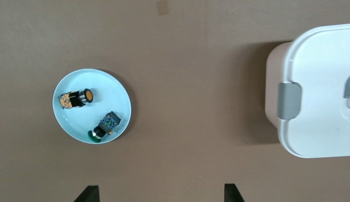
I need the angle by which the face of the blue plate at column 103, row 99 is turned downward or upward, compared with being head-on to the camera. Down by 14°.
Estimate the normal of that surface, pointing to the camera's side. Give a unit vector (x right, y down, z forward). (0.00, 0.23, -0.97)
